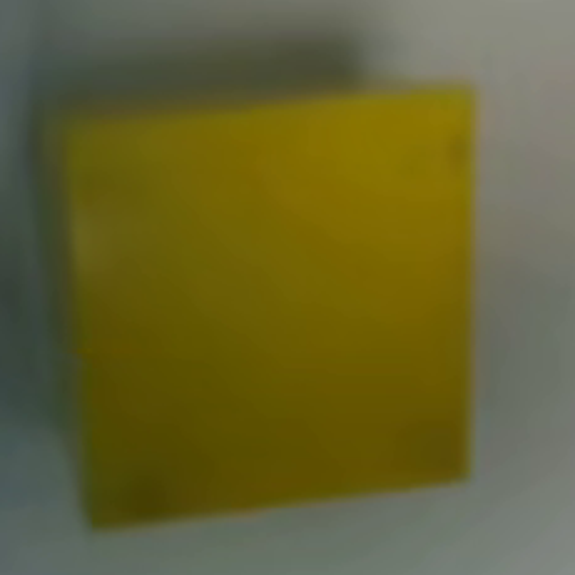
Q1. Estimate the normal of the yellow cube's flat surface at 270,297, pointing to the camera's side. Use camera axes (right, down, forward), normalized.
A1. [0.21, 0.16, -0.97]

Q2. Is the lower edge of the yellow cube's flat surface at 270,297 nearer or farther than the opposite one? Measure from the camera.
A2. Farther.

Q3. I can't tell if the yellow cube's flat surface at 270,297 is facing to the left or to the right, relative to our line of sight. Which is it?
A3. Right.

